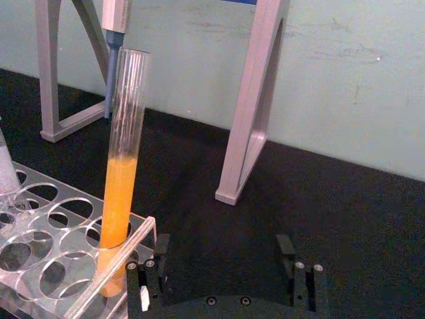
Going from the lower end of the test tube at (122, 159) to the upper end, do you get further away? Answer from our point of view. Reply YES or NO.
NO
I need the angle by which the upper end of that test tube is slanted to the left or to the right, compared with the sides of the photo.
right by 6 degrees
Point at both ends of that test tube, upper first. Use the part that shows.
(134, 50) and (111, 270)
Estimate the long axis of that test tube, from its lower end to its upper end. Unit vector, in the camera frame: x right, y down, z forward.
[0.23, -0.90, -0.38]
